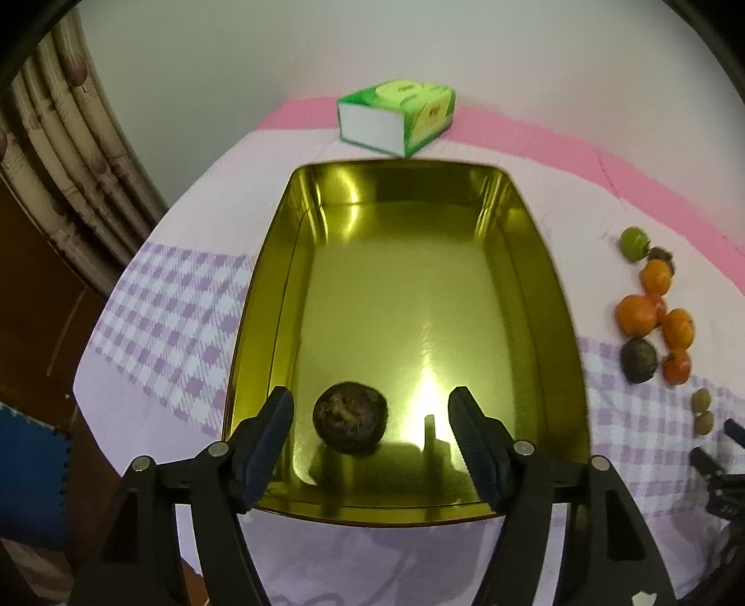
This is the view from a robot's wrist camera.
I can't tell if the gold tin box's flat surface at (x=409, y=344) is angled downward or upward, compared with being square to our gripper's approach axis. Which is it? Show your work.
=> Normal (right, down, forward): x=-0.04, y=-0.51, z=-0.86
Fingers: x=-0.02, y=-0.22, z=0.98
Result: Up
